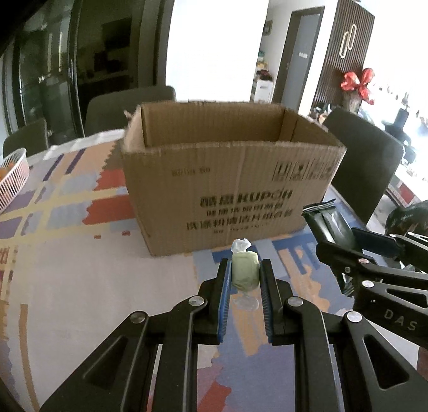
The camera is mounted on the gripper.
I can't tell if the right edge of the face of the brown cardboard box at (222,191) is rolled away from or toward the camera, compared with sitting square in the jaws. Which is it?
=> Away.
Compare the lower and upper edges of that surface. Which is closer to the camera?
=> Upper.
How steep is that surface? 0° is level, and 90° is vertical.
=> 88°.
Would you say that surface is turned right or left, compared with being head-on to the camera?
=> Right.
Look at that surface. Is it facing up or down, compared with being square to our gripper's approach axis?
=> Down.
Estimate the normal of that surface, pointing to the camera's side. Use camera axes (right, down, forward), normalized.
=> x=0.21, y=0.70, z=-0.68
